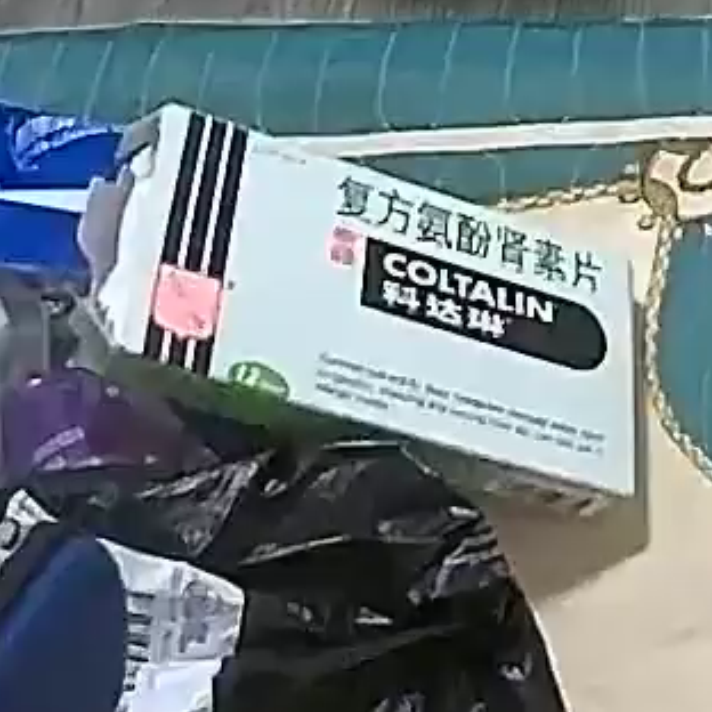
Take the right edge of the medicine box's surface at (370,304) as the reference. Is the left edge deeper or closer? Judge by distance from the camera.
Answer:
closer
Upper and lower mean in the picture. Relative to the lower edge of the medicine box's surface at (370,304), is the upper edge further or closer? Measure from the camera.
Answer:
further
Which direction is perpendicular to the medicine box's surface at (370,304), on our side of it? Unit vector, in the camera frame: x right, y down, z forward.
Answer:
x=0.37, y=-0.48, z=-0.79
